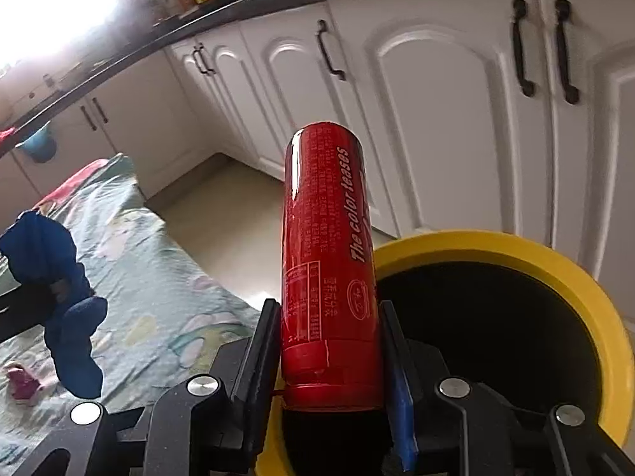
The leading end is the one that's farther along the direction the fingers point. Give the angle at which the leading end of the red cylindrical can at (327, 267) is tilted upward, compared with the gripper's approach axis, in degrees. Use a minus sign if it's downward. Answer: 43
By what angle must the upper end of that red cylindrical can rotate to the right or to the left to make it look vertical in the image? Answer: turn it right by 3 degrees
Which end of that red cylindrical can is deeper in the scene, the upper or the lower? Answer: upper
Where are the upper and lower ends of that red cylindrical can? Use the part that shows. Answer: (320, 122) and (334, 411)
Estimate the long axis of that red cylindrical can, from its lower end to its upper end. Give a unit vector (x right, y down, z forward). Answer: [-0.03, -0.87, 0.49]
